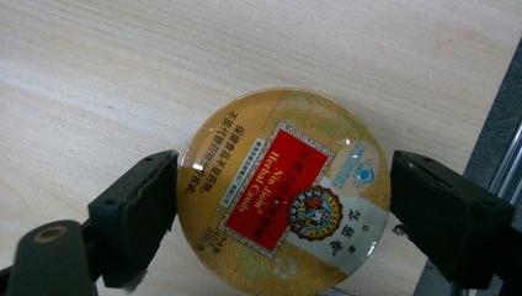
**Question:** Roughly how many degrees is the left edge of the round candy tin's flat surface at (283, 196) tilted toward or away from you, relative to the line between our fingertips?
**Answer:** Toward me by 1 deg

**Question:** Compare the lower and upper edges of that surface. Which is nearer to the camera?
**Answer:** The upper edge

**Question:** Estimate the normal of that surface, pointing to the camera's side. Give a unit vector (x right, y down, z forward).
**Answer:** x=0.02, y=0.09, z=-1.00

